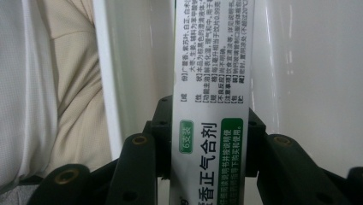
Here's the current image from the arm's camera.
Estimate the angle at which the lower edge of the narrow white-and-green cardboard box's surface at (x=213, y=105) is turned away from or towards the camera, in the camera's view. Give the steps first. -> Normal (right, down, forward): [-0.04, 0.07, -1.00]
Result: Away by 5 degrees
